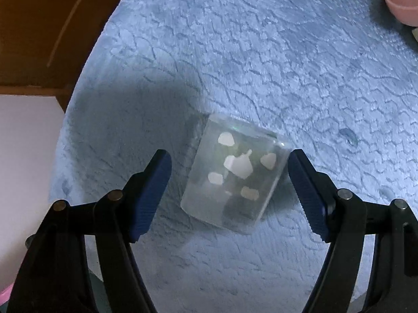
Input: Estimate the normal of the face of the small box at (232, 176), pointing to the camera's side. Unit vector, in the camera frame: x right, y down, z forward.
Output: x=-0.29, y=0.26, z=-0.92
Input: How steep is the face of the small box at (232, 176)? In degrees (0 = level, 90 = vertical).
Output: 0°
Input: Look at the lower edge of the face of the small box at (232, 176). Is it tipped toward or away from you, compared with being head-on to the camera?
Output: Away
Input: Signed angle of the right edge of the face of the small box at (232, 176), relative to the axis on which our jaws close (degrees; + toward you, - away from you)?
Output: 12
